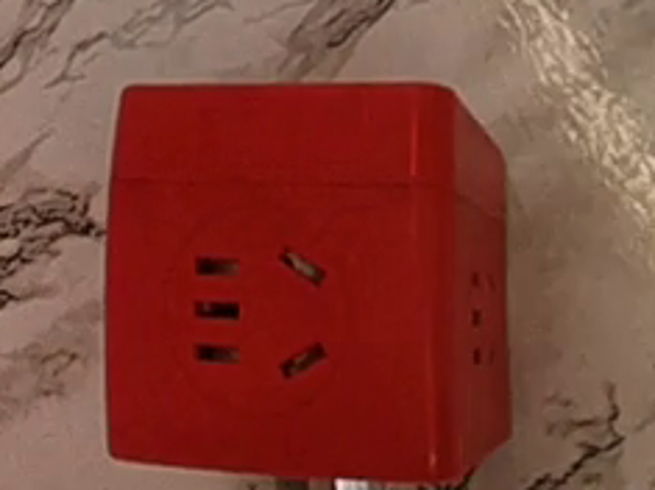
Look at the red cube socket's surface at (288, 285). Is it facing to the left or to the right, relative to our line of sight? Left
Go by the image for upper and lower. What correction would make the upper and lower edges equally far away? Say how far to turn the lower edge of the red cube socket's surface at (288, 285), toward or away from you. Turn it 3° away from me
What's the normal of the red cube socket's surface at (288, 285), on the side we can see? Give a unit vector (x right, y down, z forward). [-0.35, -0.09, -0.93]
